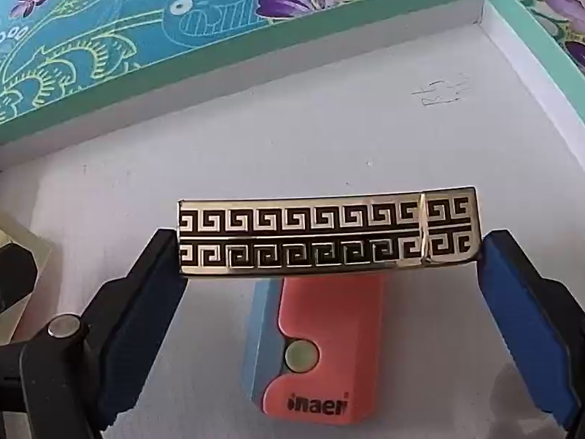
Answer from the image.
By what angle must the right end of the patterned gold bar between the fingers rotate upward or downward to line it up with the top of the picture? turn it down by 4 degrees
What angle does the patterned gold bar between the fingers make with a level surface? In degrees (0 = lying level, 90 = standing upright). 7 degrees
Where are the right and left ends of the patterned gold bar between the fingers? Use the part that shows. (480, 221) and (178, 245)
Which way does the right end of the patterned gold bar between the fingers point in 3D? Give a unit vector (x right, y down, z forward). (1.00, -0.07, -0.06)
